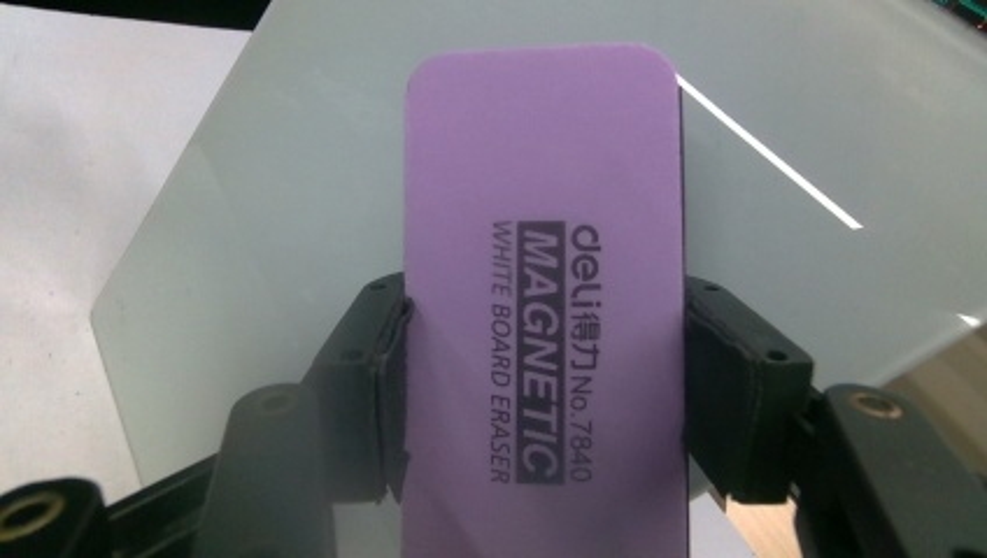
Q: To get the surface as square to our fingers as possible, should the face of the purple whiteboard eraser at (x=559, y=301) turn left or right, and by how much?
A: Turn it right by 7°.
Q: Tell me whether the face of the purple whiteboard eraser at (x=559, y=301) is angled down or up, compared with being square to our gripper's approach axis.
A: Up.
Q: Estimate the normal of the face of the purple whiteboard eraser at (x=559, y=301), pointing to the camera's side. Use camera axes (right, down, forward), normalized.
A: x=-0.10, y=-0.03, z=-0.99
